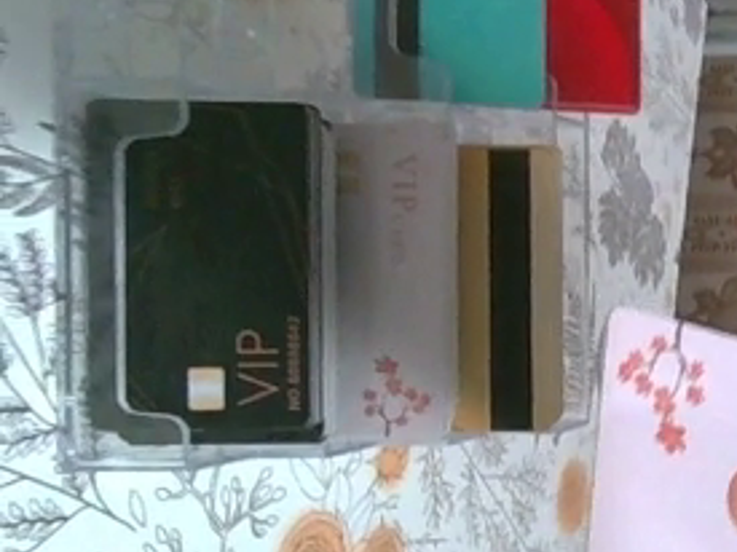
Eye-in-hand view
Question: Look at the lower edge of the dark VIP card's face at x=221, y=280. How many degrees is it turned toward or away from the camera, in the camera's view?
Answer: 1° away from the camera.

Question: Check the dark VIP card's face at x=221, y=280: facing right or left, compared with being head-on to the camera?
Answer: Left.

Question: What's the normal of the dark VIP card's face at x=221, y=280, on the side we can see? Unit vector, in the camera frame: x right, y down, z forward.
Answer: (-0.29, 0.02, -0.96)

